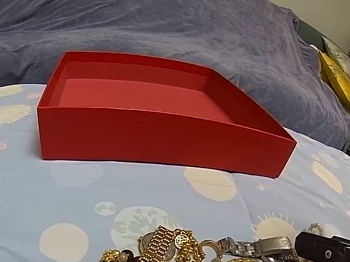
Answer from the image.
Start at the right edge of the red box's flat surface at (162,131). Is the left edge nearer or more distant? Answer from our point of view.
nearer
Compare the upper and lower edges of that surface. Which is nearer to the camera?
upper
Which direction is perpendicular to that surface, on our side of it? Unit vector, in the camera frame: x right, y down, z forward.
(0.25, 0.49, -0.84)
